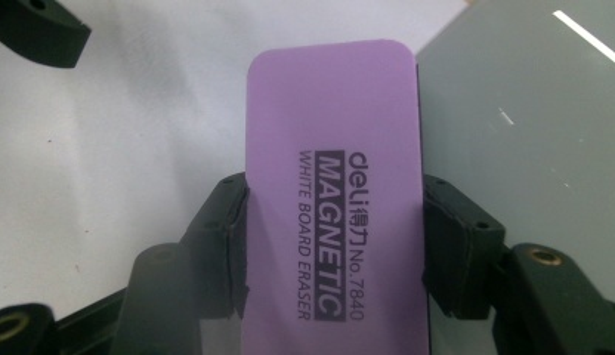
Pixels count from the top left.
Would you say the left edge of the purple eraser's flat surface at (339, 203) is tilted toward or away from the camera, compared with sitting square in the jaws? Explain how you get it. Normal (right, down, forward): [-0.16, -0.18, -0.97]
Line between the fingertips: [1.00, 0.01, 0.03]
Result: Away.
